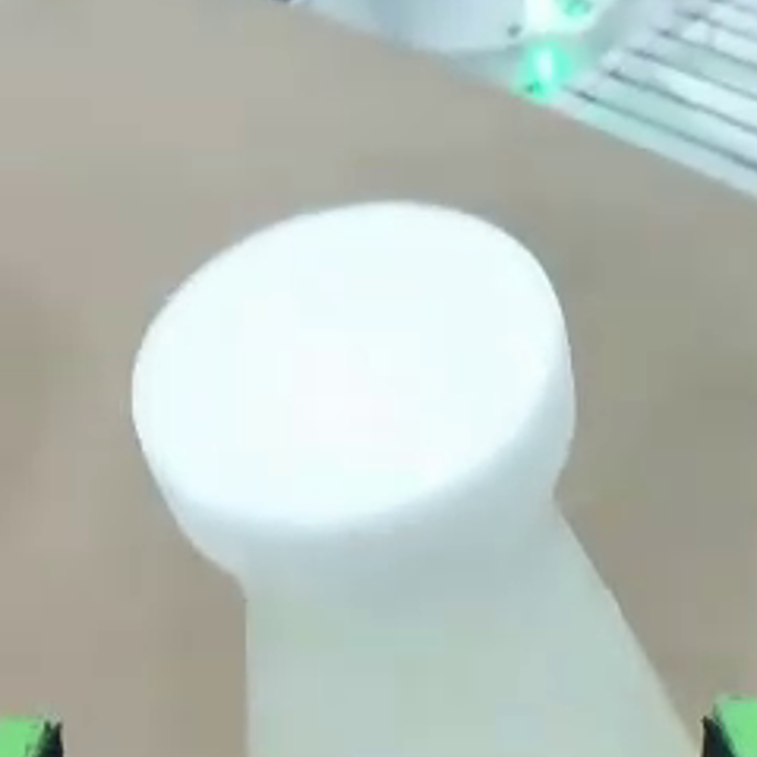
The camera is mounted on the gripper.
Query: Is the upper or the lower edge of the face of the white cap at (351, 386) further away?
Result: the upper edge
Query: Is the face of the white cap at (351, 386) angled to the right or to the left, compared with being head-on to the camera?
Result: to the left
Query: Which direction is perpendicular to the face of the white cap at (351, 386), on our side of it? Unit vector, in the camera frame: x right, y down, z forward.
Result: x=-0.14, y=-0.67, z=-0.73
